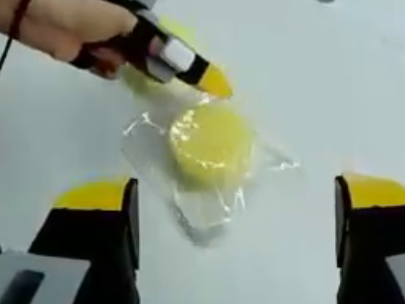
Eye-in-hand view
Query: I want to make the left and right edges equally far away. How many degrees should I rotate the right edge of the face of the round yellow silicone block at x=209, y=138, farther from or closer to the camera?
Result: Turn it 6° farther from the camera.
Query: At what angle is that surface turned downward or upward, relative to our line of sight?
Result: 38° up.
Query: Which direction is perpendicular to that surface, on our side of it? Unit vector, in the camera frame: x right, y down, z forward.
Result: (-0.10, -0.59, -0.80)
